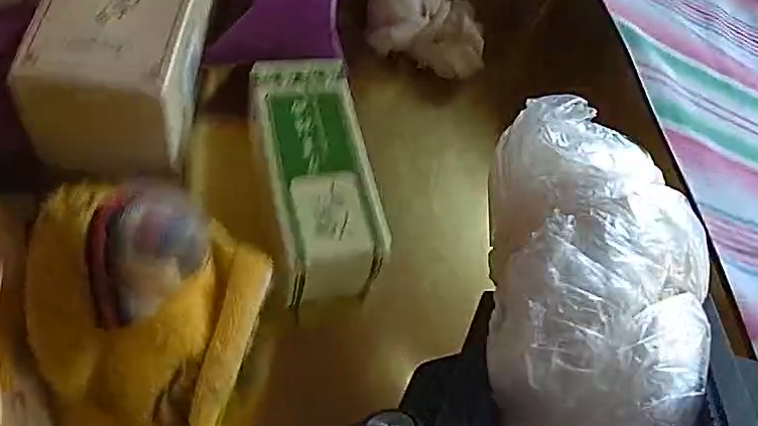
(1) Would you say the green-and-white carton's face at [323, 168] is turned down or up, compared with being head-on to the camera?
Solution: Up.
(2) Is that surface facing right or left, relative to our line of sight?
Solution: Right.
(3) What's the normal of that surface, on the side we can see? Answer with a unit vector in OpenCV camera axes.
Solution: (0.20, -0.46, -0.87)
